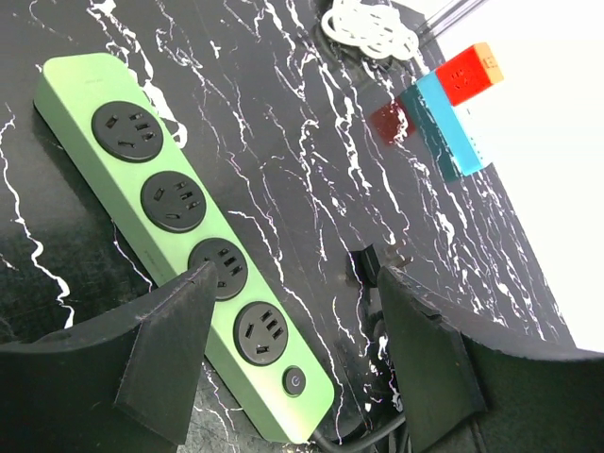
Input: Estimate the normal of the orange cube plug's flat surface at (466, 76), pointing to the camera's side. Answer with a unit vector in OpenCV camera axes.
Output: x=-0.68, y=0.34, z=-0.65
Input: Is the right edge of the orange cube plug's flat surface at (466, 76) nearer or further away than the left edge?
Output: Nearer.
